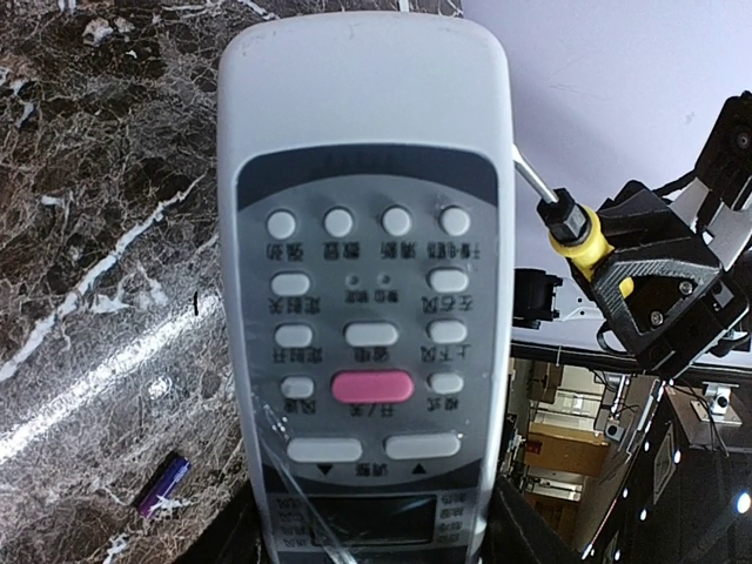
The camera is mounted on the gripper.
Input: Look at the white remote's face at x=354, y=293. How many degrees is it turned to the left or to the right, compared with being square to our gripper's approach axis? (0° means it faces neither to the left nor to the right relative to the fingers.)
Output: right by 1°
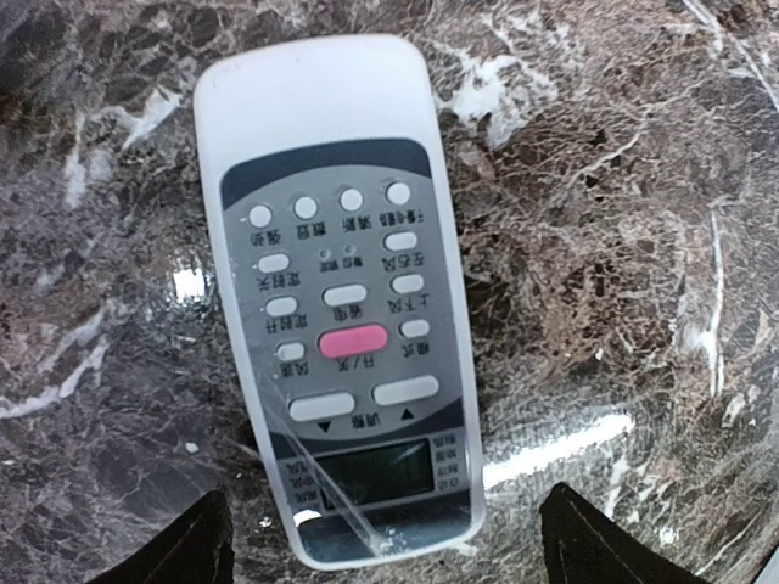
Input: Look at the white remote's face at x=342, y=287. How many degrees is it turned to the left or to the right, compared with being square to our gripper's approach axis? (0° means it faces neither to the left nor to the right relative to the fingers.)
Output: right by 7°
